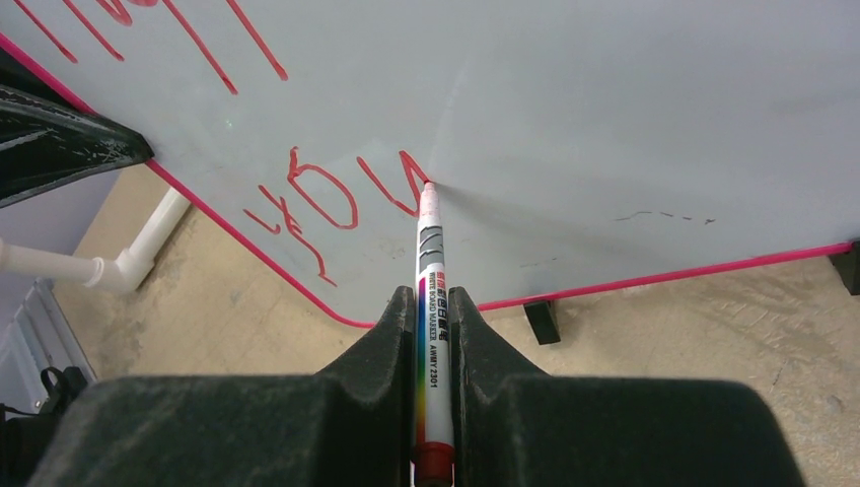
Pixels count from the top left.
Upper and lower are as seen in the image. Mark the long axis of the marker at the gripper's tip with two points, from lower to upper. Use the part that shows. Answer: column 433, row 486 and column 429, row 183
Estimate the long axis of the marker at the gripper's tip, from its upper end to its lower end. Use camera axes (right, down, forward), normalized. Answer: (0.01, 0.51, -0.86)
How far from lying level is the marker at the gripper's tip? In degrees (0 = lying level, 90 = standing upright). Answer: 34°.
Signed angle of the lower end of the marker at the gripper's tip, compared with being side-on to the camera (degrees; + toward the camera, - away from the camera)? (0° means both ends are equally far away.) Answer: 55
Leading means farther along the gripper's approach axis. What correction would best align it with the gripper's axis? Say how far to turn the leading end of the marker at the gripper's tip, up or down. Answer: Turn it up by 15°.
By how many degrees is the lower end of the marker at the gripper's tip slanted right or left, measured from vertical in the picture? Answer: Right by 1°.
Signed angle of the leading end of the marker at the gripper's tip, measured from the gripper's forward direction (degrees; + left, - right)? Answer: 1
